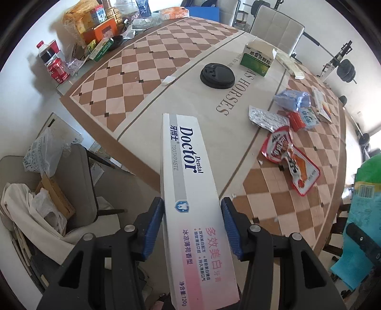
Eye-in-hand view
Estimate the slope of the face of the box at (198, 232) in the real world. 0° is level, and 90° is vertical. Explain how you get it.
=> Normal (right, down, forward): (0.20, -0.70, -0.69)
Up: (0.02, -0.30, -0.95)
Result: 29°
